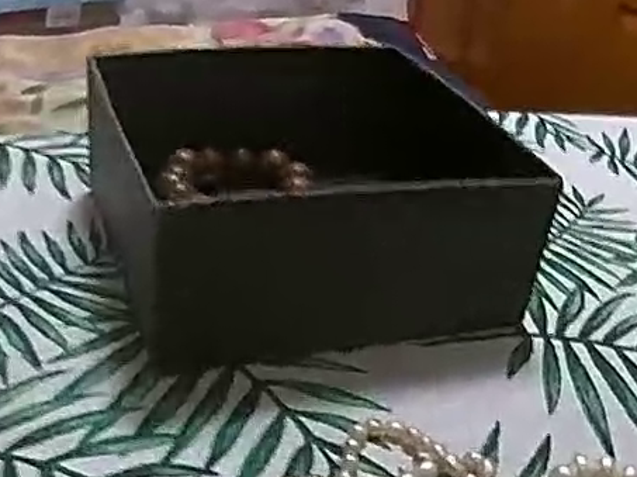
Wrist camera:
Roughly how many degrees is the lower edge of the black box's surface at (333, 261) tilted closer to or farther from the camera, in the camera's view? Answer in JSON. {"direction": "farther", "degrees": 35}
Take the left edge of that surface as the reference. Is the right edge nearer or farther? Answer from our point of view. Farther.
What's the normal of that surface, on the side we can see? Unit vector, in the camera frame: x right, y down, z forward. x=0.34, y=0.51, z=-0.79
